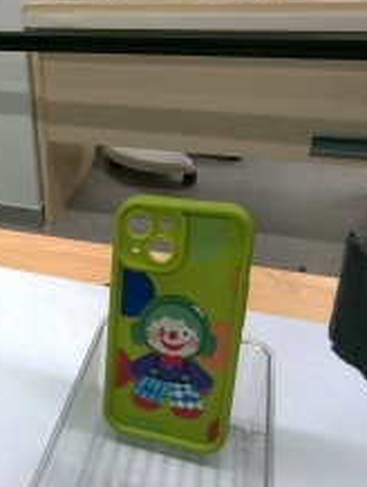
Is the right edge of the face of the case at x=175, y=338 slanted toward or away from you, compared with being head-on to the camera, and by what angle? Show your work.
Normal (right, down, forward): (-0.11, 0.26, -0.96)
Result: 9 degrees toward.
